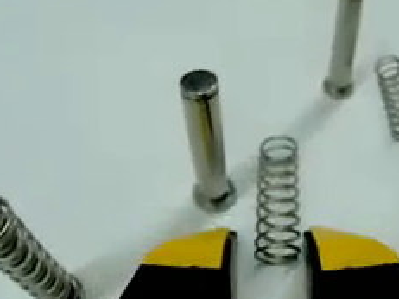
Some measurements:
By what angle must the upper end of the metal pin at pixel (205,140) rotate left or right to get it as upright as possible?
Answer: 0°.
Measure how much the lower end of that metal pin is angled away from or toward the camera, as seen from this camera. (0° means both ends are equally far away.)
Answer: 50° away.
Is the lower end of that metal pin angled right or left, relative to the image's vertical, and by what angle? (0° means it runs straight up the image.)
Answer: 8° right.
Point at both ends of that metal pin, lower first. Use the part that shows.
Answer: (216,210) and (197,69)
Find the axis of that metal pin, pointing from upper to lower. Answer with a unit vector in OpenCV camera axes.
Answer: x=0.10, y=0.65, z=0.75
